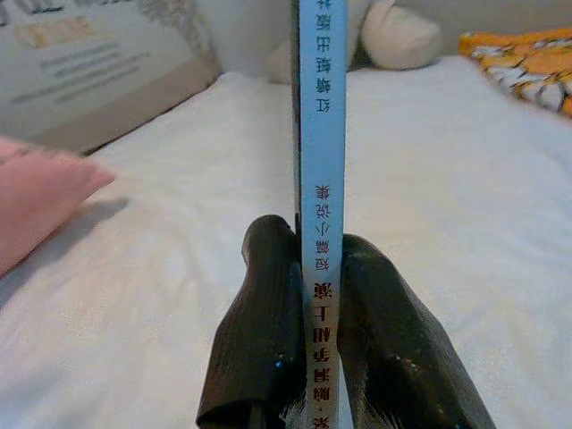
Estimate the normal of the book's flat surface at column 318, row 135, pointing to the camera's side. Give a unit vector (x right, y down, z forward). x=0.10, y=0.24, z=-0.97
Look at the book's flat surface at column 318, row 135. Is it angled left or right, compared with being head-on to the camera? right
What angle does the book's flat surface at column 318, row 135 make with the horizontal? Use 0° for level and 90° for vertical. 72 deg
